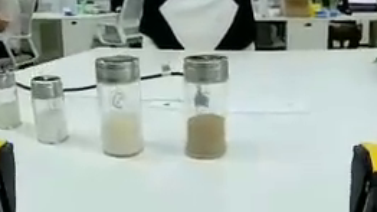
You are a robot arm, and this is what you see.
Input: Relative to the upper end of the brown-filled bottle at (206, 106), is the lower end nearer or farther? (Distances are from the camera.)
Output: farther
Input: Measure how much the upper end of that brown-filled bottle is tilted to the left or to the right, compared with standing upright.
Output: 2° right
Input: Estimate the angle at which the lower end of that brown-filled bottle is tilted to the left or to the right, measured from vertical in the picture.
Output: 1° left
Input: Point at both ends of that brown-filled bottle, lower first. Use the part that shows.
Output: (205, 158) and (207, 55)
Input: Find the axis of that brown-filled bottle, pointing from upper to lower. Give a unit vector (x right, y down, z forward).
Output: x=0.00, y=0.95, z=0.33
